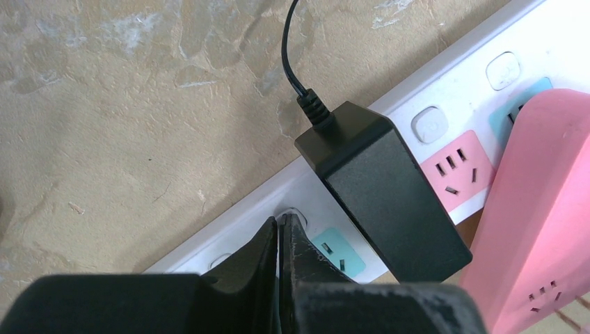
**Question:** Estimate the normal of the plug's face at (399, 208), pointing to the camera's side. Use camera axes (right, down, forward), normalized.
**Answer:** (0.12, 0.30, -0.95)

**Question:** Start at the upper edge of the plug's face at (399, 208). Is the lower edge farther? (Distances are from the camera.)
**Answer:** Yes

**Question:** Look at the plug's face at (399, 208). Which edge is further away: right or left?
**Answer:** Right

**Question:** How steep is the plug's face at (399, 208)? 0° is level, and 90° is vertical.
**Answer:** 3°

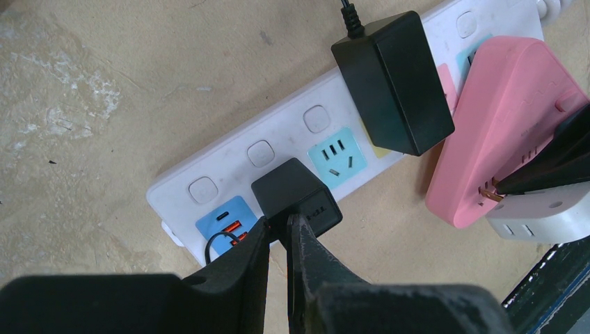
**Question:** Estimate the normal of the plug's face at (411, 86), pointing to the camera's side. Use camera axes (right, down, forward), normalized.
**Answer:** (0.26, 0.23, -0.94)

